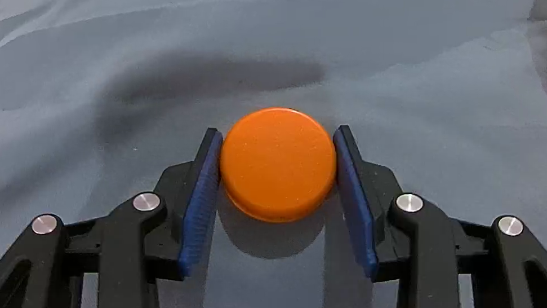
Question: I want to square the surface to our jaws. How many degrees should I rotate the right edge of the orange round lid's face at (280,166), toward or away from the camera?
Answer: Turn it toward the camera by 2°

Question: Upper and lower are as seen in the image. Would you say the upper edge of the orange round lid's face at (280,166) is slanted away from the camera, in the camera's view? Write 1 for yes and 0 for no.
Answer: 1

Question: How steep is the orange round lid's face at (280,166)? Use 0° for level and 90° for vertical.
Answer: 3°

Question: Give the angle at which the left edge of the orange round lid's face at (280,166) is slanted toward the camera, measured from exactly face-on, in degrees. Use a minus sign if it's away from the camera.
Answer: 3

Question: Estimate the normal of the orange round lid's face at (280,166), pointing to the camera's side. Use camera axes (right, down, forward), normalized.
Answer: [0.03, -0.34, -0.94]

